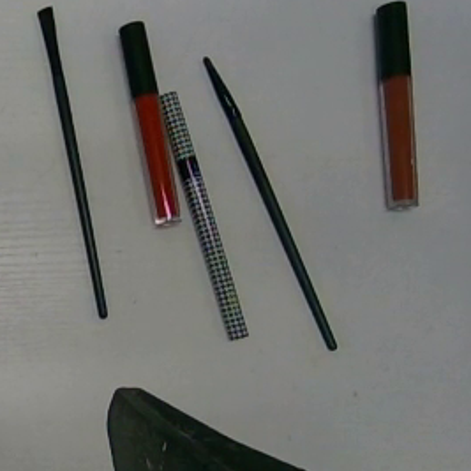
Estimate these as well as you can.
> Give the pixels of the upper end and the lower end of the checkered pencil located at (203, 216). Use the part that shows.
(166, 93) and (238, 339)
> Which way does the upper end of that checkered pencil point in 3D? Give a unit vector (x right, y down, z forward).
[-0.28, -0.96, 0.04]
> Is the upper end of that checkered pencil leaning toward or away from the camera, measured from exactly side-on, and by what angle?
4° away from the camera
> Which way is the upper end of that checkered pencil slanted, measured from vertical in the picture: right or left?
left
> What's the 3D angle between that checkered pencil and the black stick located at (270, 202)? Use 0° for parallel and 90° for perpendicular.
6°
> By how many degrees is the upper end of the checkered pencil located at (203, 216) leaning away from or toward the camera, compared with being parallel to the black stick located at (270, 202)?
1° away from the camera
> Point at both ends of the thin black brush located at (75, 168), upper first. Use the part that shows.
(44, 8) and (104, 318)
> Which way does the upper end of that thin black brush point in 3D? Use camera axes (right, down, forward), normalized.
[-0.20, -0.97, 0.09]
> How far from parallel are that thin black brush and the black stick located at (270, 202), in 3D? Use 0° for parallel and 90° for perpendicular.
11°
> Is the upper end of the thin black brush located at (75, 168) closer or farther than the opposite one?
farther
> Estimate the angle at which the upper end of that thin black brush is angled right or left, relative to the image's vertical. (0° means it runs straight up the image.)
11° left
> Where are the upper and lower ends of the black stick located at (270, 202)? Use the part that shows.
(207, 56) and (334, 350)
